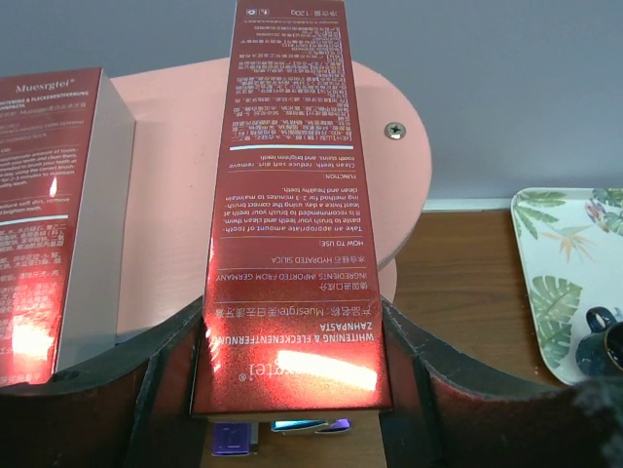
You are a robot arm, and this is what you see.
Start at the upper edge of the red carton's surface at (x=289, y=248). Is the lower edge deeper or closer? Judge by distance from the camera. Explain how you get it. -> Normal (right, down, forward): x=0.04, y=-0.46, z=-0.89
Result: closer
